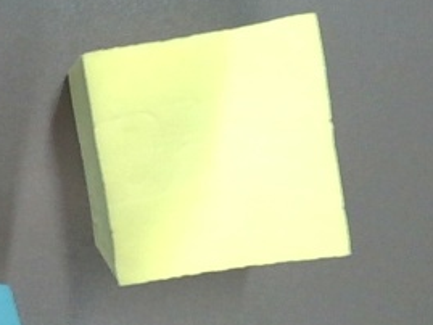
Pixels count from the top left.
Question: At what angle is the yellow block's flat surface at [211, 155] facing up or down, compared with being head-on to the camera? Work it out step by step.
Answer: Normal (right, down, forward): x=0.28, y=0.07, z=-0.96
Result: 3 degrees down.

